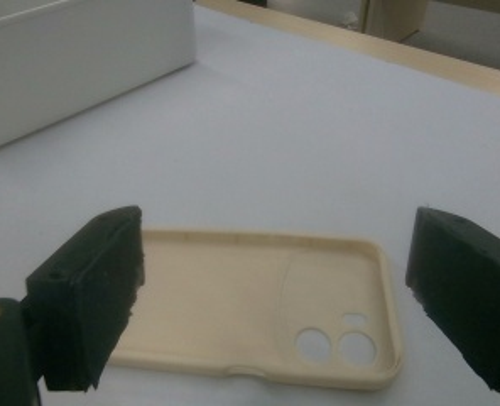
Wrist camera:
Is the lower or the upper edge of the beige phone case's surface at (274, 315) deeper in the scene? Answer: The upper edge
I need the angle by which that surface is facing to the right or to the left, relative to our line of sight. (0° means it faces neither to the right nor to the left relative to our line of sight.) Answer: 1° to the left
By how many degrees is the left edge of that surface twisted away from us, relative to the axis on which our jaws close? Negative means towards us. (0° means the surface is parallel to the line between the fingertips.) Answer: 5
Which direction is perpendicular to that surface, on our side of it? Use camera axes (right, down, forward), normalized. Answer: [-0.07, -0.71, -0.71]
